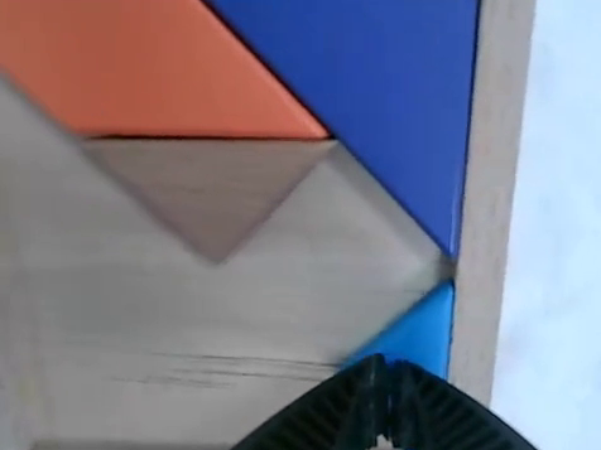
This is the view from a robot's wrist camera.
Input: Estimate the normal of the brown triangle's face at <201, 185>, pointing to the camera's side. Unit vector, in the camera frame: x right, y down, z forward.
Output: x=-0.20, y=0.28, z=-0.94
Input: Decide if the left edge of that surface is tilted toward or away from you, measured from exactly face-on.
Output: away
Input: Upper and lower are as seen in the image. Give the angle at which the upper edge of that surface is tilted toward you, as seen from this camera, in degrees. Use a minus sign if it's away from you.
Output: 14
